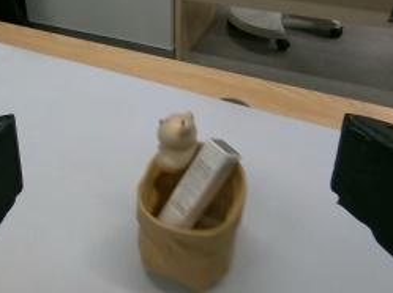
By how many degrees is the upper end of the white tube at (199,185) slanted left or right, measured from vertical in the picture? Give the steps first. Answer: Ends: upper (228,143); lower (169,227)
Result: Right by 35°
